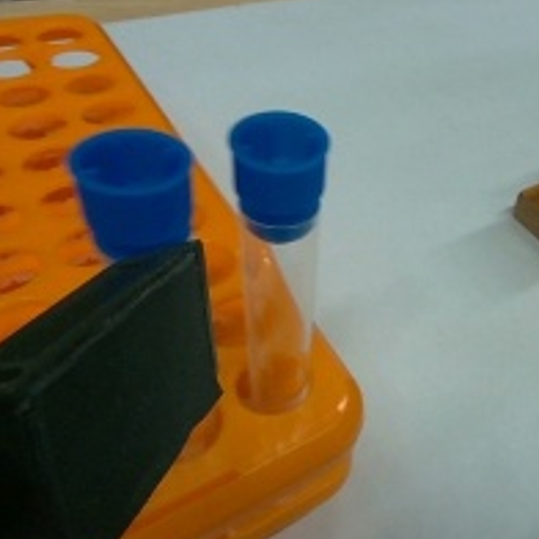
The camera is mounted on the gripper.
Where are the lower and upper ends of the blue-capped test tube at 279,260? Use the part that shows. 279,411 and 280,111
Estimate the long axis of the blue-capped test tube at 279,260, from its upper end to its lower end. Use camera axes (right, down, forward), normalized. (0.01, 0.70, 0.71)
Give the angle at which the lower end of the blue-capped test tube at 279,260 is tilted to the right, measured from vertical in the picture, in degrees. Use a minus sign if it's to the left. 0
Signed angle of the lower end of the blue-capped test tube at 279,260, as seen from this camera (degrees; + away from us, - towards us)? 48
